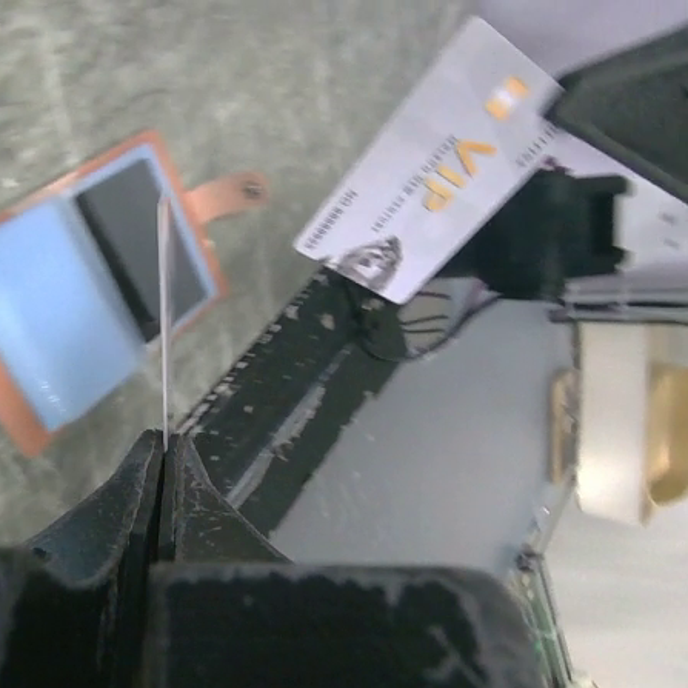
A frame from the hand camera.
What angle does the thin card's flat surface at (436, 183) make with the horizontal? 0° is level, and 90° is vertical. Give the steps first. Normal (right, down, forward): x=0.25, y=0.65, z=-0.71
Up: x=0.82, y=0.04, z=-0.57
Result: 50 deg
